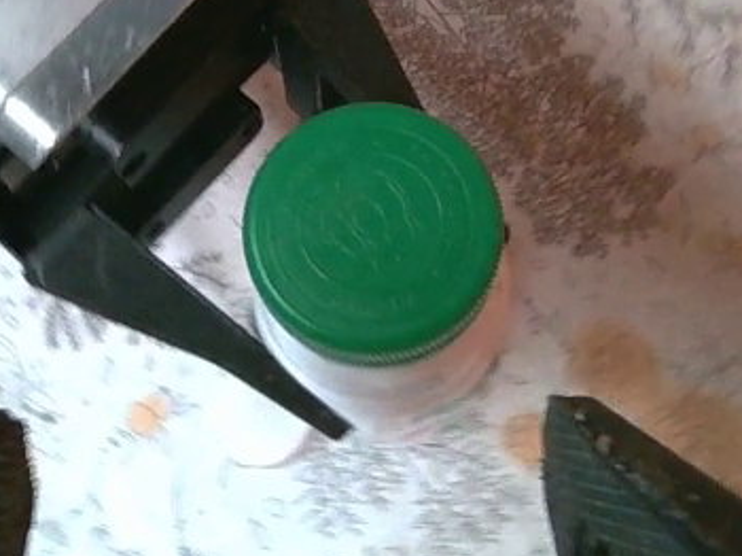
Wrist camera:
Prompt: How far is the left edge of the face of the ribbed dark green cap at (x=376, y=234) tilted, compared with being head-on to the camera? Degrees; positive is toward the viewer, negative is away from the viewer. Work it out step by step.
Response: Normal (right, down, forward): (0.01, -0.17, -0.98)
Result: 1

